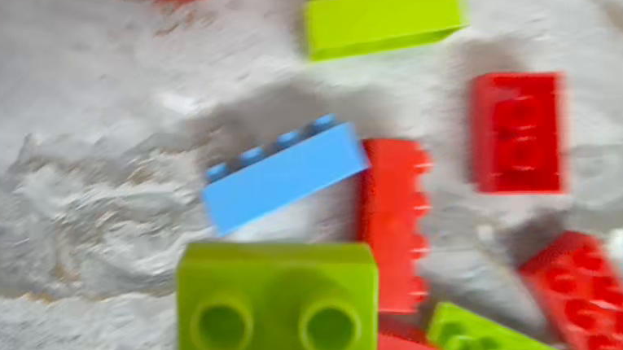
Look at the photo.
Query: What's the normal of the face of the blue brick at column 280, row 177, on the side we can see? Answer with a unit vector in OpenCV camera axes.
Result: [0.13, 0.04, -0.99]
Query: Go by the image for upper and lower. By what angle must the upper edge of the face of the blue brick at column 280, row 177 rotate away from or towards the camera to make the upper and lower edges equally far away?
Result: turn it 2° away from the camera
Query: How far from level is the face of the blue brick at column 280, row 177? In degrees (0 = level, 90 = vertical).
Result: 1°
